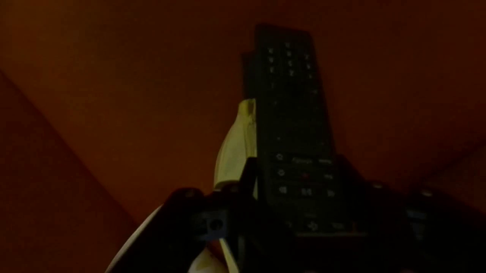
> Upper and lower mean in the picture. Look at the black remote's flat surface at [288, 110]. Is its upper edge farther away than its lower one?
yes
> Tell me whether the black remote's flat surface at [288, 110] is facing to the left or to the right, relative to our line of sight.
to the right
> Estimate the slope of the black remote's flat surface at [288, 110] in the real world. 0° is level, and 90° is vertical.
44 degrees
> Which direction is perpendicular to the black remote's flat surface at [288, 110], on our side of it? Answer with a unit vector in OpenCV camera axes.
[0.11, -0.47, -0.88]
